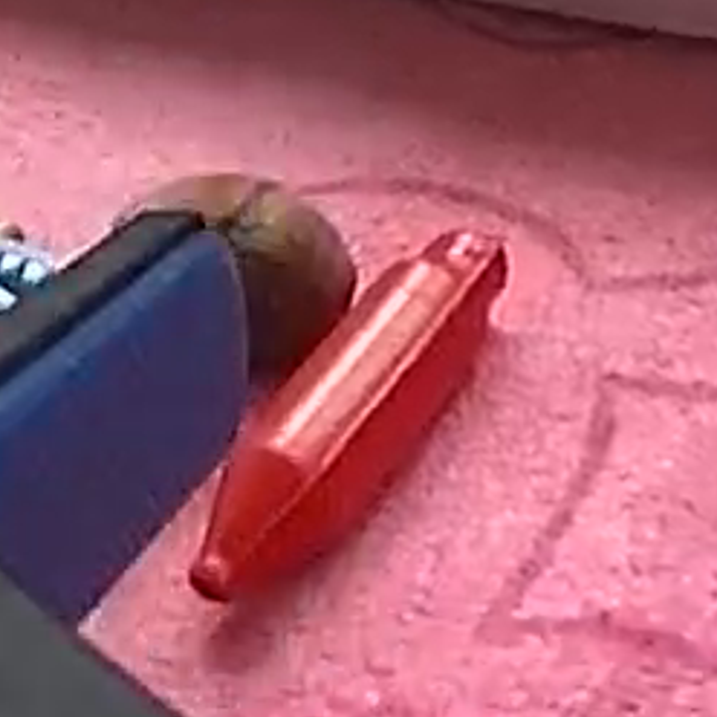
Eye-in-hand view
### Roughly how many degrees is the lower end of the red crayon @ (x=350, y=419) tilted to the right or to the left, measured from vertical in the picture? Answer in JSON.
{"direction": "left", "degrees": 38}

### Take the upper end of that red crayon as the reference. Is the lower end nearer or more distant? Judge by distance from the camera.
nearer

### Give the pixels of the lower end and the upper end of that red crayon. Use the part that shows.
(x=207, y=601) and (x=493, y=236)

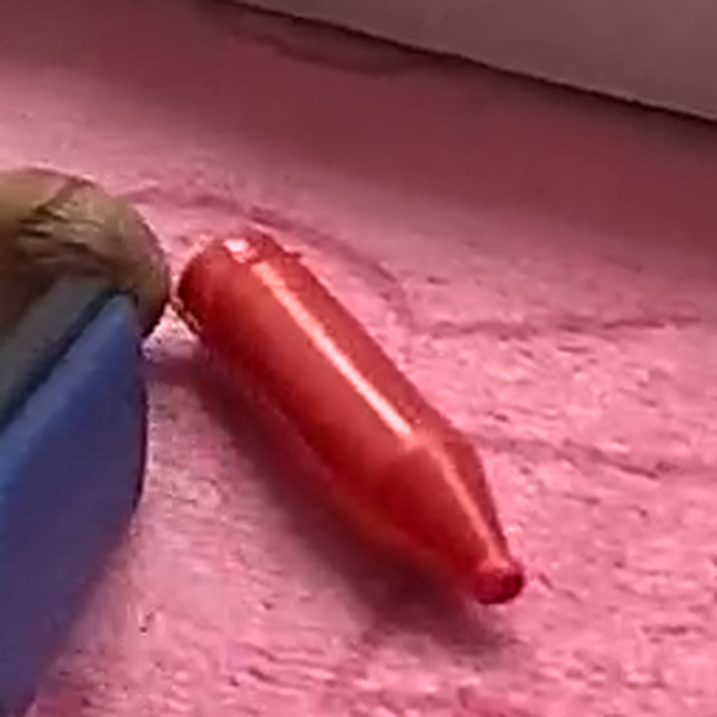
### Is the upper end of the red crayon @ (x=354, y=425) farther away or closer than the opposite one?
farther away

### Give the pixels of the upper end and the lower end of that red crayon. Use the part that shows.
(x=202, y=247) and (x=510, y=600)

